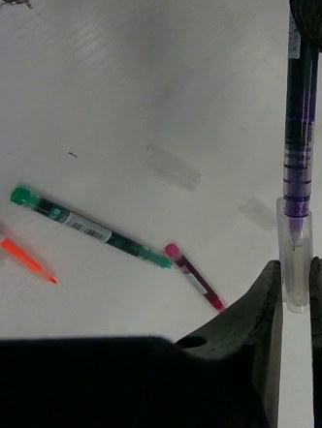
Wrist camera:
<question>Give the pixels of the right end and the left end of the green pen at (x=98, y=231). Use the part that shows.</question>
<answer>(x=171, y=265) and (x=13, y=191)</answer>
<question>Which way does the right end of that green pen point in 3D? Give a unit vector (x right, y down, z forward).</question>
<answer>x=0.69, y=0.44, z=0.57</answer>
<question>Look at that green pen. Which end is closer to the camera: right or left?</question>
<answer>left</answer>
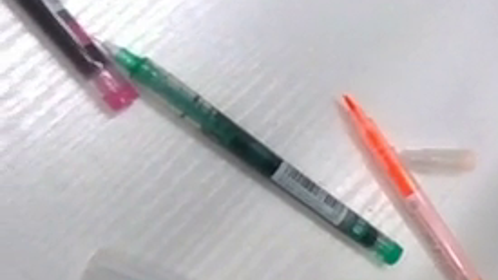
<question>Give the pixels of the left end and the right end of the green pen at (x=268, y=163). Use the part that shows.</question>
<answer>(x=108, y=45) and (x=398, y=259)</answer>
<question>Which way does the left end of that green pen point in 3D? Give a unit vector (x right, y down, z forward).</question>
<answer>x=-0.79, y=-0.60, z=-0.12</answer>
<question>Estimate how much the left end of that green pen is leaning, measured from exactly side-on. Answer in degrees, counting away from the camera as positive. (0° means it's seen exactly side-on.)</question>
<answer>-9</answer>
